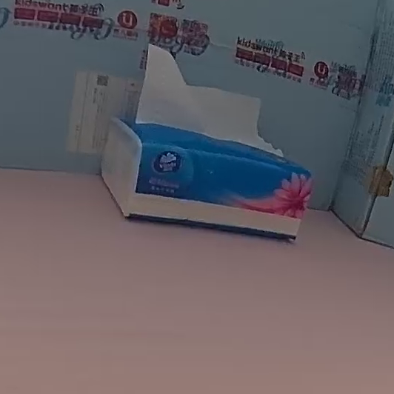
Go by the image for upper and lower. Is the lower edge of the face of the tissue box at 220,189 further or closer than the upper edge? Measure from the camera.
further
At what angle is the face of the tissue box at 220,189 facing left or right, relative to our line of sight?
right by 24°
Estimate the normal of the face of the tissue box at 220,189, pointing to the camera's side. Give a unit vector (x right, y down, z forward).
[0.35, 0.33, -0.88]
